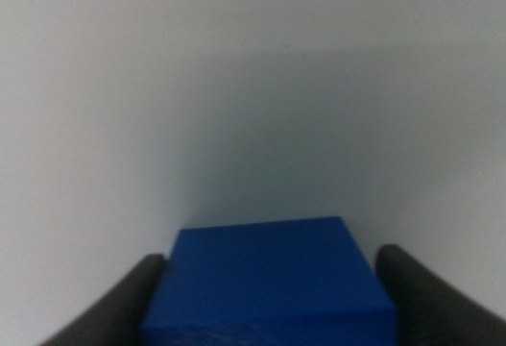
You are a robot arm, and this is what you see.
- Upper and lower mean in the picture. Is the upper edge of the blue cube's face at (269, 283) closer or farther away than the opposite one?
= Farther away.
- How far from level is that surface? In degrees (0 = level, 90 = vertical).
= 82 deg.
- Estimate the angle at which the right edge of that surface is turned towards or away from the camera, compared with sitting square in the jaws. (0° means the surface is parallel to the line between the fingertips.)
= Away from the camera by 1 deg.
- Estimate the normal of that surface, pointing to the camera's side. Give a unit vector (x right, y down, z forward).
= (-0.03, -0.94, -0.33)
